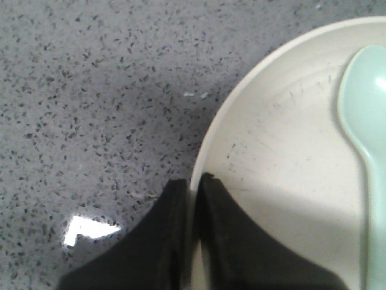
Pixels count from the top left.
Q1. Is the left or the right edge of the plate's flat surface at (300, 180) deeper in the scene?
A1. right

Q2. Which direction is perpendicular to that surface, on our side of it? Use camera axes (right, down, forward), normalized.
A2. (0.07, -0.06, -1.00)

